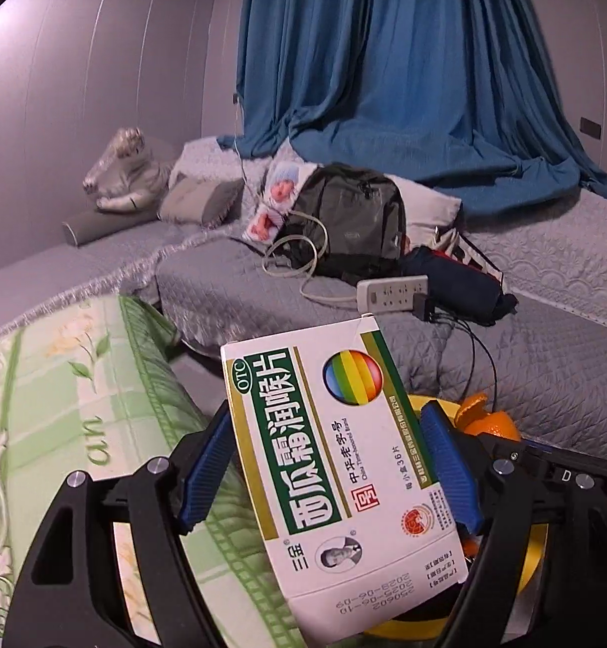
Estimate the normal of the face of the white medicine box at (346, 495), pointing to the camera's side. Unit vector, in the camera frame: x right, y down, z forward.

x=0.12, y=-0.51, z=-0.85

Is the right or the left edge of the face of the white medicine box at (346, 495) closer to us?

left

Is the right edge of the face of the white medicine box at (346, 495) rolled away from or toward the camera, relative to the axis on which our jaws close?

away

